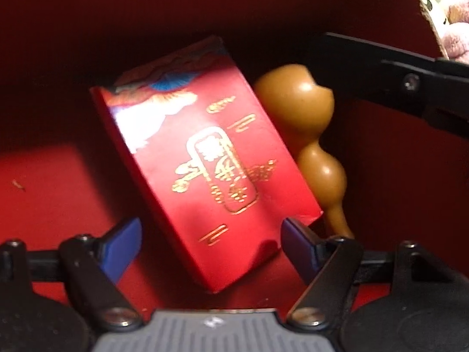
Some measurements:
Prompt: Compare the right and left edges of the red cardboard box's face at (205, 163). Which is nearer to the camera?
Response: Left

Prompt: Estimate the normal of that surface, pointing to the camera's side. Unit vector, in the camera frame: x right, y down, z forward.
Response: [0.31, -0.16, -0.94]

